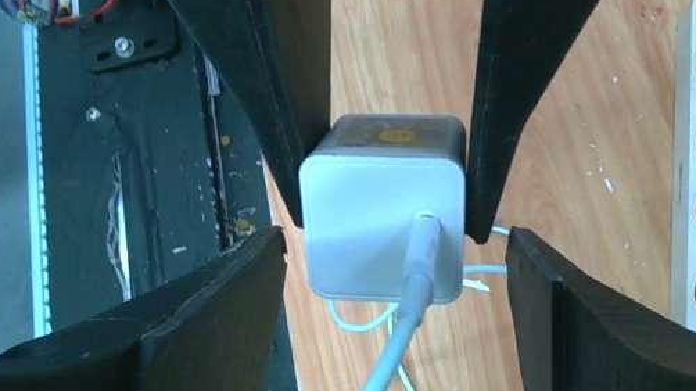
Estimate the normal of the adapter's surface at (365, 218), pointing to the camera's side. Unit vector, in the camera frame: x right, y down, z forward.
x=-0.15, y=0.37, z=-0.92
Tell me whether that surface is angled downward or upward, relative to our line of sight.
Down.
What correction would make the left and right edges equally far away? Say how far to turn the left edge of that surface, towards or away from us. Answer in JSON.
{"turn": "towards", "degrees": 8}
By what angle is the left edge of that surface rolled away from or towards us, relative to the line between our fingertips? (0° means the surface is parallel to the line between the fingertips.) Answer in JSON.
{"direction": "away", "degrees": 2}
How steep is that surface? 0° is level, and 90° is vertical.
35°.
